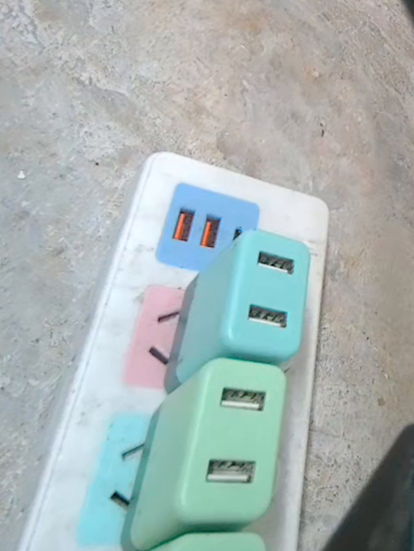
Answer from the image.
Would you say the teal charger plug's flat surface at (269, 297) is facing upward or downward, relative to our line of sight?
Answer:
up
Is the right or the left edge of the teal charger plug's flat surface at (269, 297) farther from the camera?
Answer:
right
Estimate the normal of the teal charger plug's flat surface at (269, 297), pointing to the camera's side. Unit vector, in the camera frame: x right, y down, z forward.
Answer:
x=0.34, y=-0.40, z=-0.86
